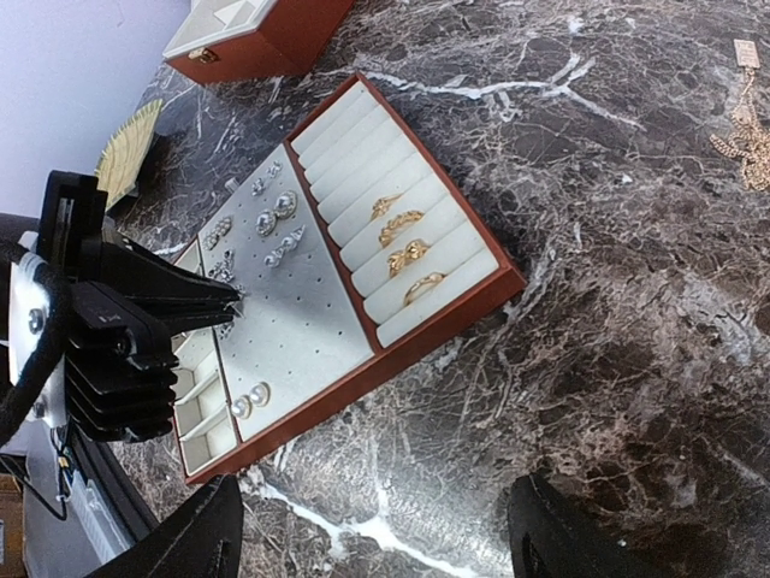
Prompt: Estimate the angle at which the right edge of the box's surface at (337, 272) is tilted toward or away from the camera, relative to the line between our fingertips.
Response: 32 degrees toward

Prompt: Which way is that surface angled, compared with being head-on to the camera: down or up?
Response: up

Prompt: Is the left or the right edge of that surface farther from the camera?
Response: left

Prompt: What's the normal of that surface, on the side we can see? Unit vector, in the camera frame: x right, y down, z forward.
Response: x=-0.52, y=-0.28, z=-0.81

